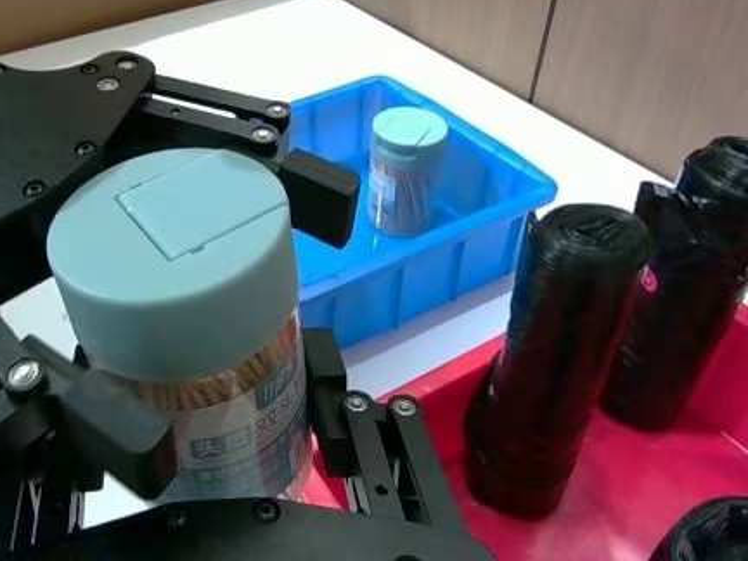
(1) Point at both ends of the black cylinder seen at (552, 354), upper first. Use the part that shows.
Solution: (599, 203) and (503, 512)
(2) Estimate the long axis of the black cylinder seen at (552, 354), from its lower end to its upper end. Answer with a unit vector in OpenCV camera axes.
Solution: [0.09, -0.74, -0.67]
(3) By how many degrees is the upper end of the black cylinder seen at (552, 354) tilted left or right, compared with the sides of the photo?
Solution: 17 degrees right
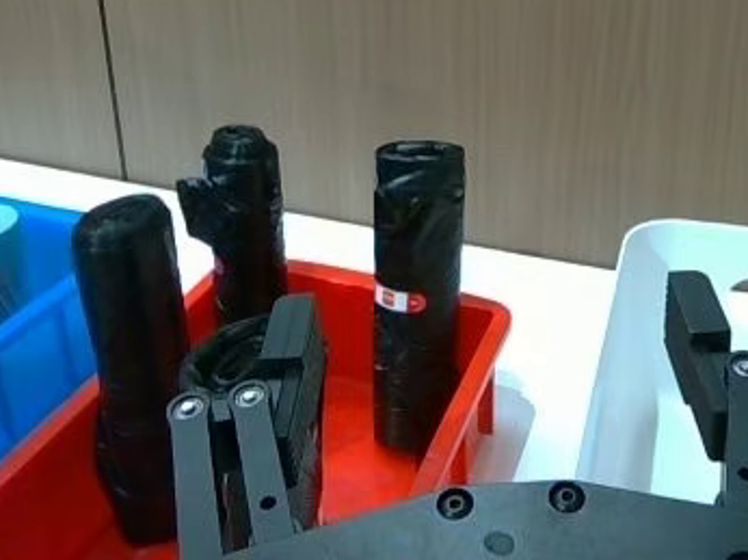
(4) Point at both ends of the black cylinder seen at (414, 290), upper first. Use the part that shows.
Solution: (415, 141) and (413, 452)
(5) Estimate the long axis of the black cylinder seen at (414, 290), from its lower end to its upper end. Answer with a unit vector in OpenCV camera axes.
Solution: [-0.01, -0.89, -0.45]
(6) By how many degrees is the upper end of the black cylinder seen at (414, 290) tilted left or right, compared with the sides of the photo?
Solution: 0 degrees
